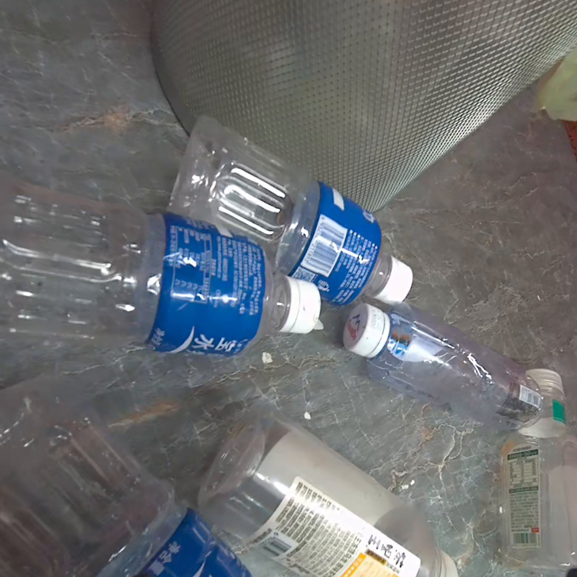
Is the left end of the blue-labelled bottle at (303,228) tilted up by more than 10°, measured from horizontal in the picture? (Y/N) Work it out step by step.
Ends: left (184,147); right (405,297)
Result: Y
